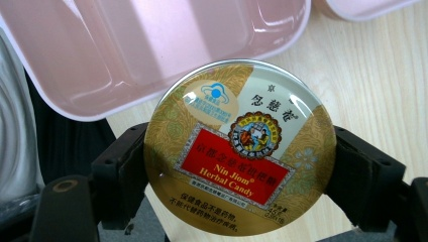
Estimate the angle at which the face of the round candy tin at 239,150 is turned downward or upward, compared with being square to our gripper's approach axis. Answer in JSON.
{"direction": "up", "degrees": 2}
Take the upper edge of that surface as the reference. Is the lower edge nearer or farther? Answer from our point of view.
farther
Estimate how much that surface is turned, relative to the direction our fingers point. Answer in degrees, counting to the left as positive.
2
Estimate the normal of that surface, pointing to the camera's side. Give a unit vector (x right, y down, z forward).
[-0.03, 0.27, -0.96]
